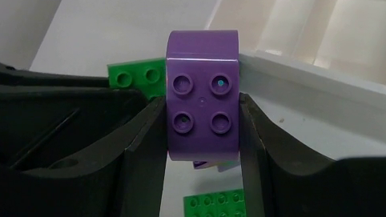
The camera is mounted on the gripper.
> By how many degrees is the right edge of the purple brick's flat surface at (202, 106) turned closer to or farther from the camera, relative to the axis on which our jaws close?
2° closer to the camera
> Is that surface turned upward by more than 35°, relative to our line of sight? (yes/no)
no
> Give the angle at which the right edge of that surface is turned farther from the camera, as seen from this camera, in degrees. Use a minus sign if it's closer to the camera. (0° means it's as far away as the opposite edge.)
-5
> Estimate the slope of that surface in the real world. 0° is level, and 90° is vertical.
38°
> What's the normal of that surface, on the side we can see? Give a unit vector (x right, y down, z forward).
[-0.11, 0.26, -0.96]
